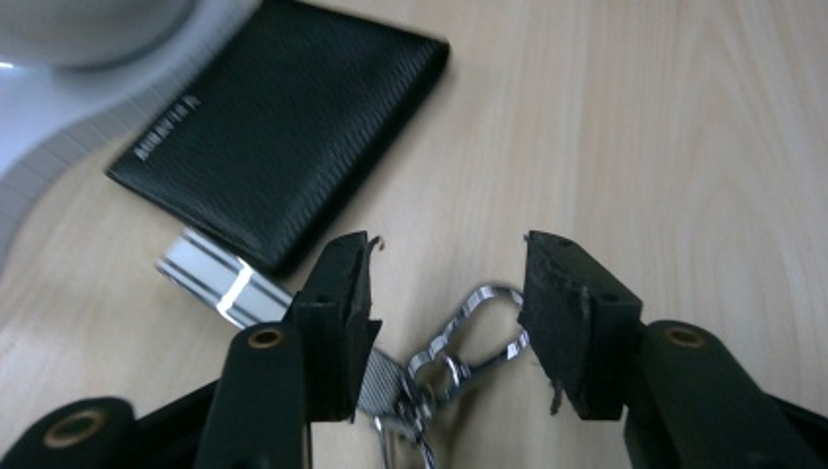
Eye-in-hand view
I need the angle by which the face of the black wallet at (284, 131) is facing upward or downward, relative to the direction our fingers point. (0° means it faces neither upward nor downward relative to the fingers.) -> Up by 44°.
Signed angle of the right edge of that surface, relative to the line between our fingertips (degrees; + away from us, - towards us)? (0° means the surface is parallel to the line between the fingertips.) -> -10
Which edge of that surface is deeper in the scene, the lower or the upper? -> Upper.
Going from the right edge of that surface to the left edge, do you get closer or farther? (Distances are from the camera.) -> Farther.
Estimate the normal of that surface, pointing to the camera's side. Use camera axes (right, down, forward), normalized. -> (-0.17, -0.44, -0.88)
